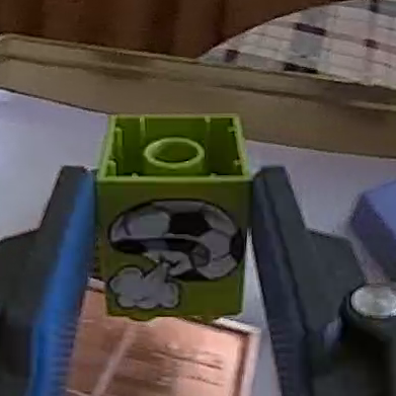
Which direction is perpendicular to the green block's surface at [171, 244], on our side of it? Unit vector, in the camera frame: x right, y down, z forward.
x=0.01, y=0.54, z=-0.84
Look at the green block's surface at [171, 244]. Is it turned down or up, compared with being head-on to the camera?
down
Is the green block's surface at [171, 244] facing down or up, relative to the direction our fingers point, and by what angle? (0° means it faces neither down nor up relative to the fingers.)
down by 2°
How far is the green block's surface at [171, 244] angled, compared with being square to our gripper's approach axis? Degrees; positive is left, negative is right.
2
